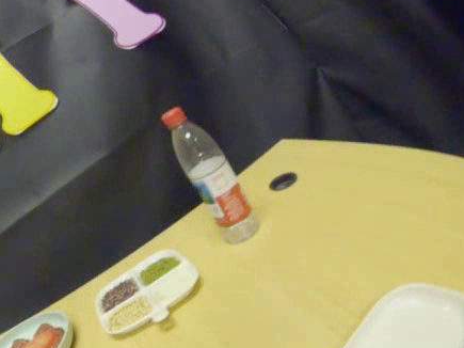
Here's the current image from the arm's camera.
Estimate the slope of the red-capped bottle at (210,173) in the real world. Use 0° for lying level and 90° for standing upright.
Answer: 79°
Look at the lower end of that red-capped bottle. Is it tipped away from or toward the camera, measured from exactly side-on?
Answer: away from the camera
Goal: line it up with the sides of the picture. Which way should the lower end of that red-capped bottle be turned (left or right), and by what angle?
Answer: turn it left by 31°
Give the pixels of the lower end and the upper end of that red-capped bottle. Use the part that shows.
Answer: (245,240) and (168,110)
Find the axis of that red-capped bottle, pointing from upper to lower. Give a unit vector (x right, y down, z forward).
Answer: (0.46, 0.88, 0.16)
